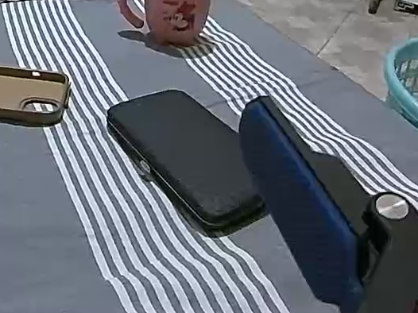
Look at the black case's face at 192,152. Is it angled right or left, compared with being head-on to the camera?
Right

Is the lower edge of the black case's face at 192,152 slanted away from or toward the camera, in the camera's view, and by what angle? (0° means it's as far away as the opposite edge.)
Toward the camera by 51°

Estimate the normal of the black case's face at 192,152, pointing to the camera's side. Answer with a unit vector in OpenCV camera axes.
[0.15, -0.77, -0.62]

